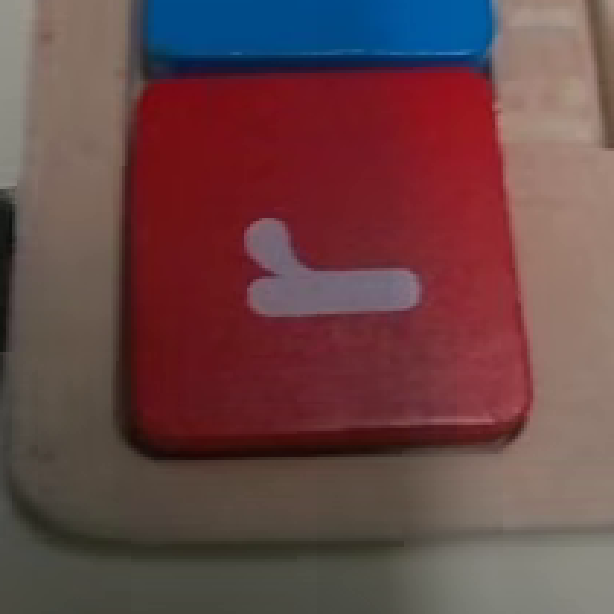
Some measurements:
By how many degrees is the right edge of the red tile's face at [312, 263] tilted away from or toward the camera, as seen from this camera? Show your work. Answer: Normal (right, down, forward): [0.01, -0.25, -0.97]
Result: 1 degree away.
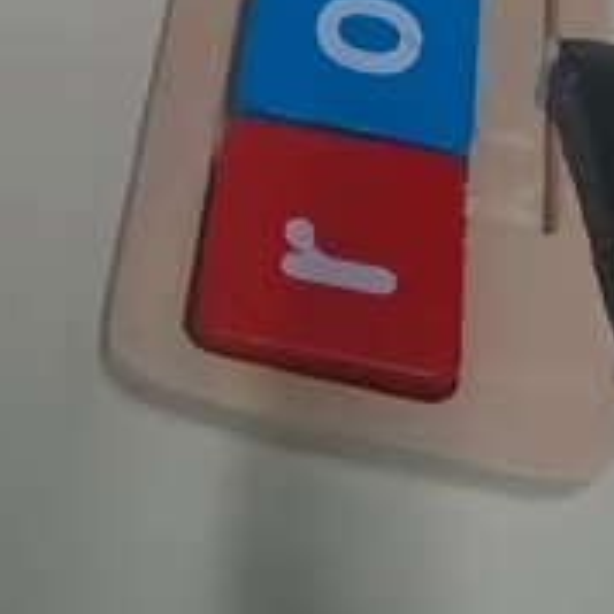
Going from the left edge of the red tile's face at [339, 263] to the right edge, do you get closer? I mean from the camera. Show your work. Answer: Normal (right, down, forward): [0.16, -0.40, -0.90]
Result: No.
